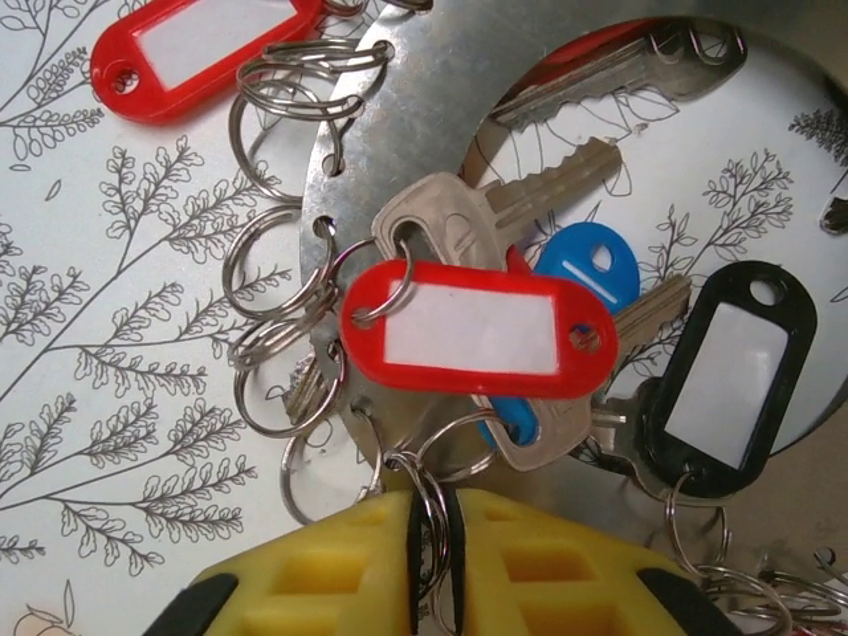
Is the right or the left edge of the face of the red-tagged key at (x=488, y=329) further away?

The right edge

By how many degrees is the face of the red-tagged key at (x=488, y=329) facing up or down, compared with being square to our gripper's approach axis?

Up by 33°

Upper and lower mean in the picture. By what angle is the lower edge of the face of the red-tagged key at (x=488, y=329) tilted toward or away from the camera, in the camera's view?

Toward the camera by 7°

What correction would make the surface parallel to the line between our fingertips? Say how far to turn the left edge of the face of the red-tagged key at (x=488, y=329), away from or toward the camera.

Turn it away from the camera by 6°

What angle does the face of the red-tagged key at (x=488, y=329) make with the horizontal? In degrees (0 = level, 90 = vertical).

10°

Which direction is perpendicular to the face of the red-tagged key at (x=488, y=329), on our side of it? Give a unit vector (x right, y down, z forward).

[0.09, -0.15, -0.99]

